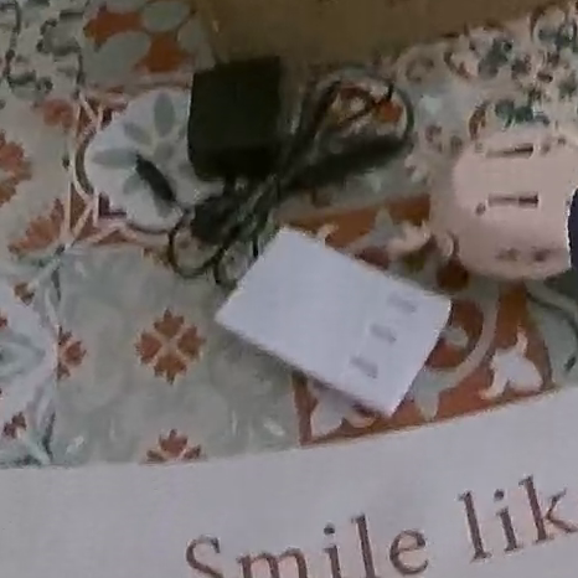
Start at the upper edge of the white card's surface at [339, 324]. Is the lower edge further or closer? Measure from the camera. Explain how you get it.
Normal (right, down, forward): x=-0.12, y=-0.42, z=-0.90
Result: Closer
